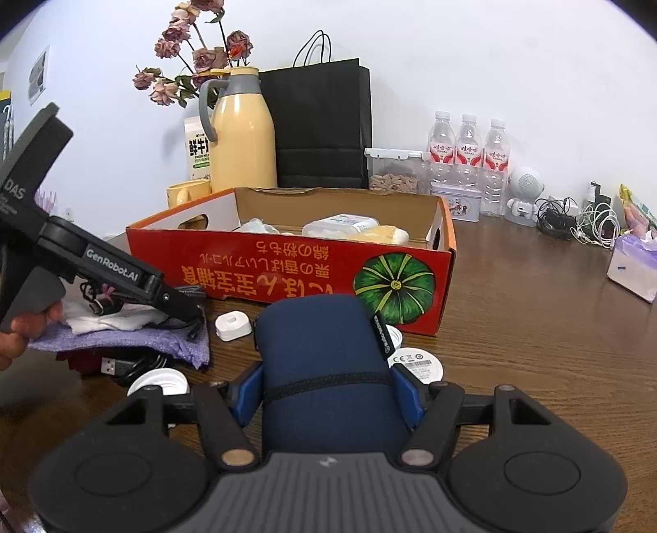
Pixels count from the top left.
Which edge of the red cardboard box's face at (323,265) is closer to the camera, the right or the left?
right
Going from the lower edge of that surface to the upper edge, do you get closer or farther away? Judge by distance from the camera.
closer
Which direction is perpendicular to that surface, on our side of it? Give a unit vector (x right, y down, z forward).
[-0.30, 0.41, -0.86]
